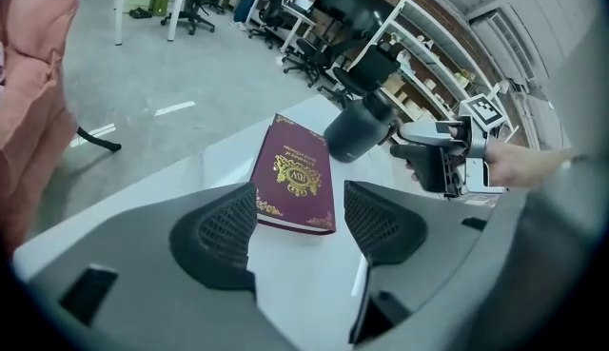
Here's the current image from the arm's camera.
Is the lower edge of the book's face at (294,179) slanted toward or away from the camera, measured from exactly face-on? Toward.
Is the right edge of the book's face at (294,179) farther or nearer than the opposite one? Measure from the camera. Farther.
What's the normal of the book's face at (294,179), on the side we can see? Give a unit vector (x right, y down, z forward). [0.54, -0.42, -0.73]
